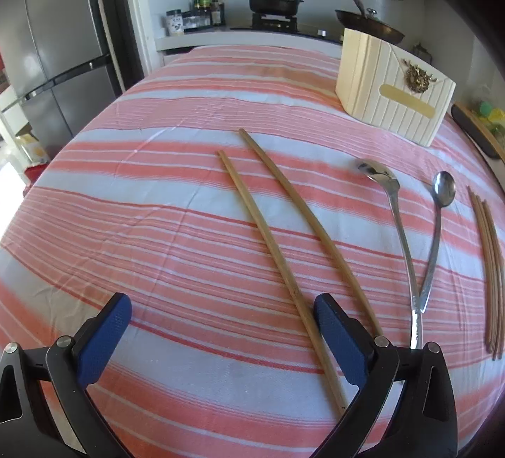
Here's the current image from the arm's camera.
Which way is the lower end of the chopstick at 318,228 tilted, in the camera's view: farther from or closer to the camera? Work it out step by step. Ends: lower 380,336; upper 239,129
Axis, upper to lower (right, down, forward): (0.43, 0.77, -0.47)
Result: Closer to the camera
